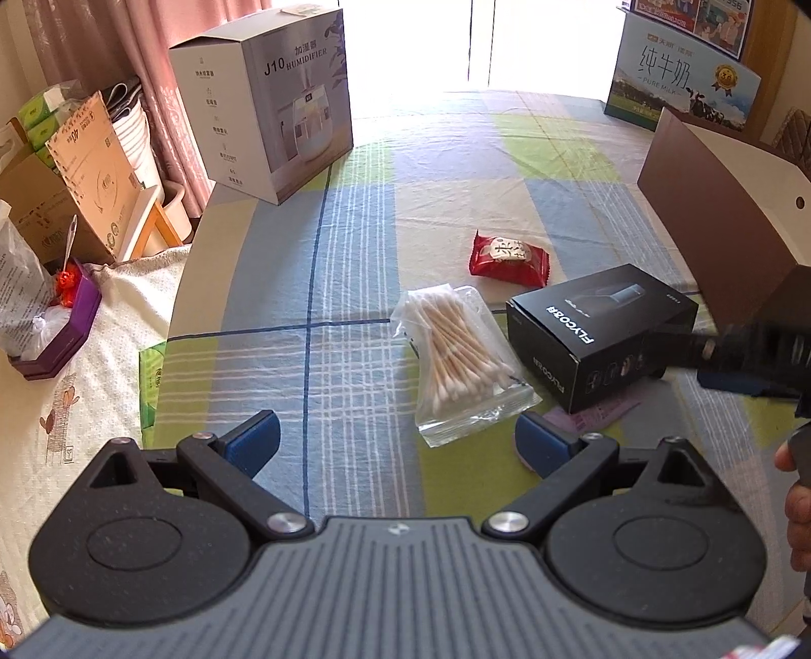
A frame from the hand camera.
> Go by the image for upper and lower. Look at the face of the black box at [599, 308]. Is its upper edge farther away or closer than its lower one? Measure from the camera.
farther away
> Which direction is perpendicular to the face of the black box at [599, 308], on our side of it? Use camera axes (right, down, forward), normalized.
[-0.12, -0.81, -0.57]
